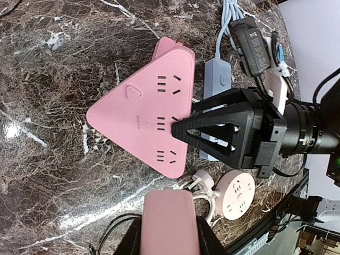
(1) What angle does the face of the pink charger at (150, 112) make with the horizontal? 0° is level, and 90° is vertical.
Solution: 43°.
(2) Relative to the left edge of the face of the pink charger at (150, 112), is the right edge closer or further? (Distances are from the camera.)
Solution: Closer.
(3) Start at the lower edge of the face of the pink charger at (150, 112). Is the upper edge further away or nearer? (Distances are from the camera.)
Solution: Nearer.
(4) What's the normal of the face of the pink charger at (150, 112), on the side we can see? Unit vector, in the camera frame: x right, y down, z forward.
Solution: [-0.11, 0.47, -0.88]
